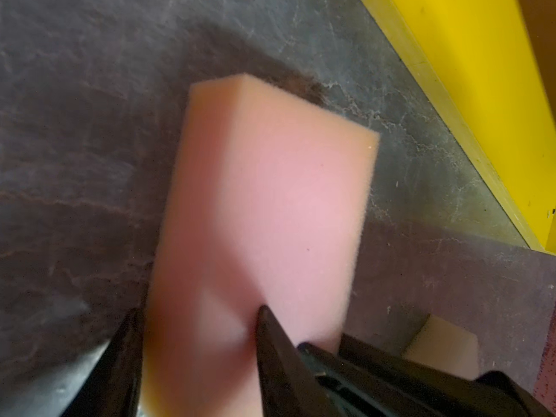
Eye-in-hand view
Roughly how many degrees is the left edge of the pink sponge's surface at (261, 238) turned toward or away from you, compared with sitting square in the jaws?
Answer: toward me by 26°
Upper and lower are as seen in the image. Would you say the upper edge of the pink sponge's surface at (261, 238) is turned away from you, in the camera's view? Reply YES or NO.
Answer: NO
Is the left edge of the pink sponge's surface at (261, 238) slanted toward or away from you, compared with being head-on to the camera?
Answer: toward me
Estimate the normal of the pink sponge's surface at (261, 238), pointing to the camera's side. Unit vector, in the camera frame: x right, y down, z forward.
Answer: (0.66, 0.19, -0.73)
